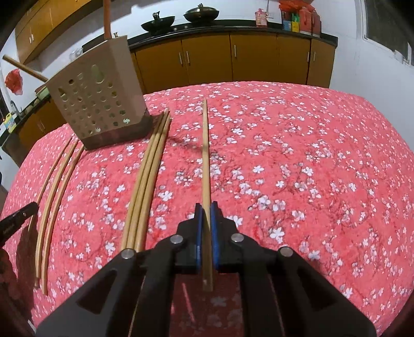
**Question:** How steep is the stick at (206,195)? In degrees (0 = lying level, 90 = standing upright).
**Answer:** 1 degree

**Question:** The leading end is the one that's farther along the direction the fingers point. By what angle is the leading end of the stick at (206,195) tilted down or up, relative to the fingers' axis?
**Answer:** up by 34 degrees

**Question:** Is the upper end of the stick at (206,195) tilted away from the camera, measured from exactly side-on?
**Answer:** yes

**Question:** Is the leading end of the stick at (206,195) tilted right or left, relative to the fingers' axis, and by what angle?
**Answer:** left by 1 degree

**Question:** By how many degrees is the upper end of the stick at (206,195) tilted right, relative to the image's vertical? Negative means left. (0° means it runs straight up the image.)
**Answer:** -1

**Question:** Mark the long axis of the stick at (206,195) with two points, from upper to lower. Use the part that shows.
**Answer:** (205,99) and (207,291)

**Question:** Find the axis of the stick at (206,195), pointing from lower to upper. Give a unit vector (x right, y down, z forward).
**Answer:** [-0.01, -0.75, 0.66]

